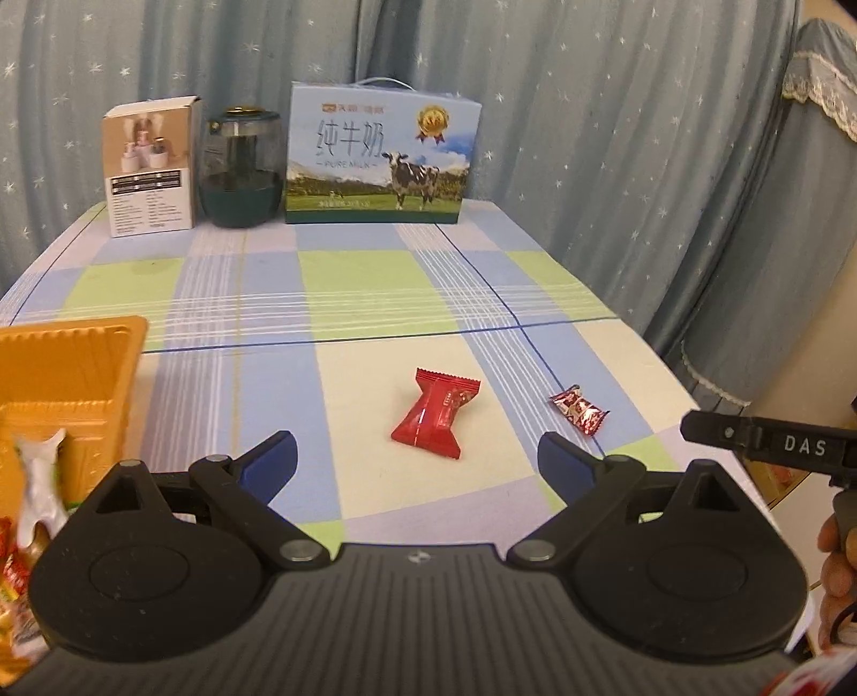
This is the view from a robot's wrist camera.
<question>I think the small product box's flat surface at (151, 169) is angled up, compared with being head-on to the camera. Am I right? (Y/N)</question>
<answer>N</answer>
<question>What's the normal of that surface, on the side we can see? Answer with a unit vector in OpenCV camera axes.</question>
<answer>(0.37, 0.61, -0.70)</answer>
